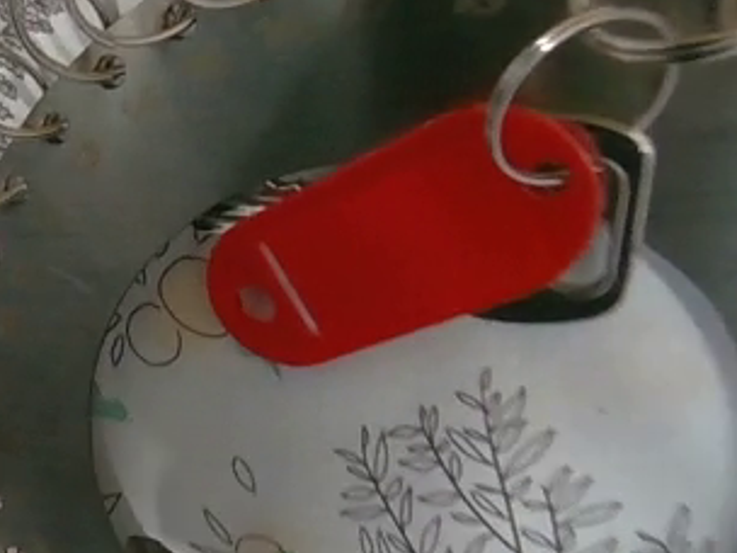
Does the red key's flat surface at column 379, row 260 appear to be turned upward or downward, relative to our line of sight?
down
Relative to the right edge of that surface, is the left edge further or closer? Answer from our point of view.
further
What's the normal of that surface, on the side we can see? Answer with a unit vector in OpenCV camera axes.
x=-0.35, y=0.39, z=-0.85
